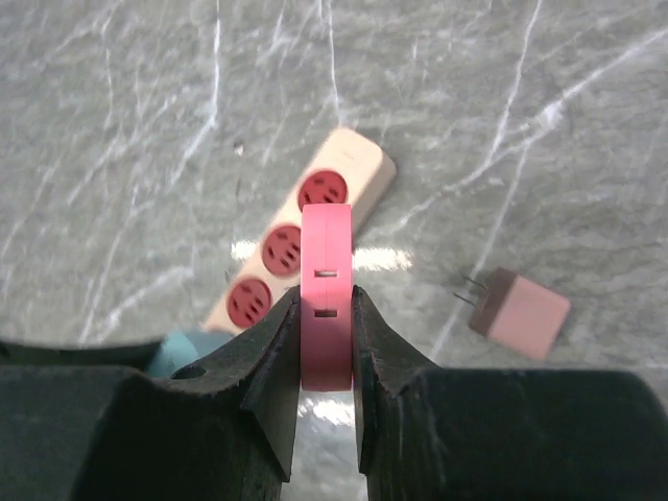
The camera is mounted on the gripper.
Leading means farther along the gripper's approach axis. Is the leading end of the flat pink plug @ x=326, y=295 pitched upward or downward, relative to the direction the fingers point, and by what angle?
upward by 32 degrees
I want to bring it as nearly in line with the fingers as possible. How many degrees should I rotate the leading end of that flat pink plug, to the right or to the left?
0 degrees
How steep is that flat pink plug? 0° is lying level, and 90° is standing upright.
0 degrees
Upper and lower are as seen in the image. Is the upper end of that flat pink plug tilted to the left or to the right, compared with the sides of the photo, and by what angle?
0 degrees
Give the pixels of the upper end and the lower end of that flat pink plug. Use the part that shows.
x=327, y=203 and x=325, y=390
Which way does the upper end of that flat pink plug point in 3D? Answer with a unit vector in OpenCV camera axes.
[0.01, -0.99, 0.12]
